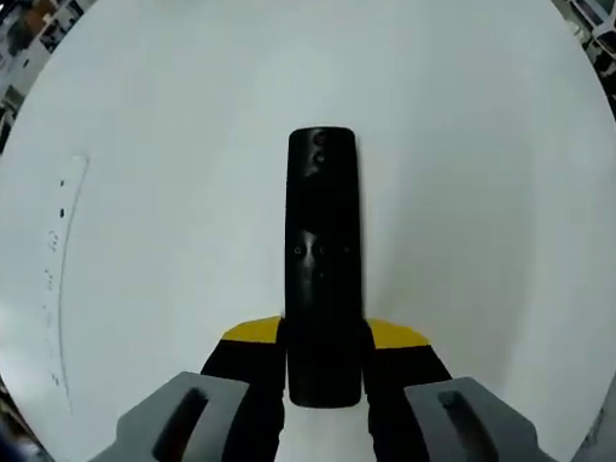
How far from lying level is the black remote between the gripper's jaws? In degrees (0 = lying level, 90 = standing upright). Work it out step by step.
Ends: lower [324, 407]; upper [323, 127]
Axis, upper to lower (right, down, forward): x=-0.01, y=0.99, z=-0.14
Up: x=-0.11, y=-0.13, z=-0.99
Result: 1 deg.
